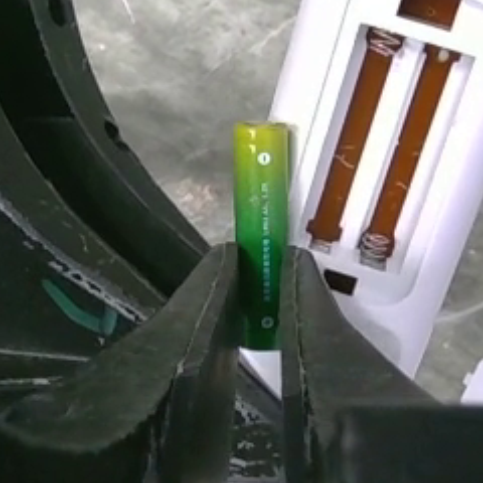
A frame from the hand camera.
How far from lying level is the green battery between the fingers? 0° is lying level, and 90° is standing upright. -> 8 degrees
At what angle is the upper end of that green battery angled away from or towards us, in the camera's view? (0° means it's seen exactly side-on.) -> 17 degrees towards us
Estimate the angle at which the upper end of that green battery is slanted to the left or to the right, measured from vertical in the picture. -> 2 degrees to the right
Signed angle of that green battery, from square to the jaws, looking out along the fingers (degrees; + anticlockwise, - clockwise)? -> -4
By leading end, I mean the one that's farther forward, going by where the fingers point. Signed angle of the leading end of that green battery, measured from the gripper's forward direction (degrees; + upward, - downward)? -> 51
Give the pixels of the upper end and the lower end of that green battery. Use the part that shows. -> <267, 123> and <258, 349>
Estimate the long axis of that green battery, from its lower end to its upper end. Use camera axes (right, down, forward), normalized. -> (0.03, -0.96, -0.29)
